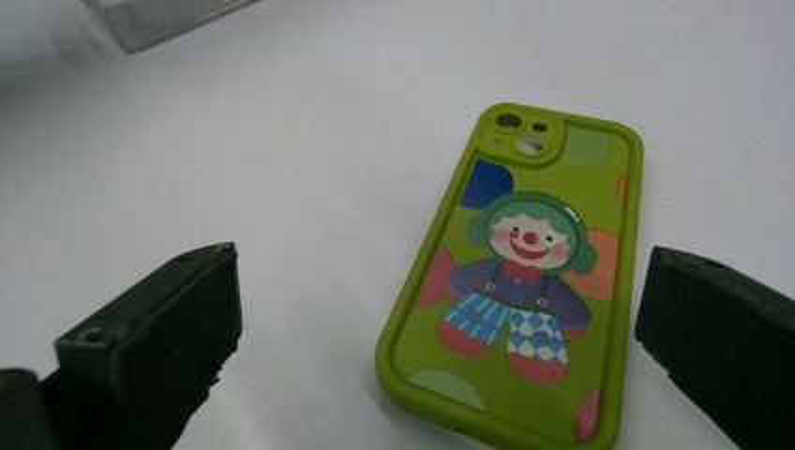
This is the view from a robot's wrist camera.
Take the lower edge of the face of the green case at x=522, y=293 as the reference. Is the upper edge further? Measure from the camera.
yes
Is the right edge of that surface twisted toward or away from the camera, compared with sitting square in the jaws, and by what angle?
5° toward the camera
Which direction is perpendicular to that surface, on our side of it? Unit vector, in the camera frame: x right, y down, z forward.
x=-0.08, y=-0.61, z=-0.79
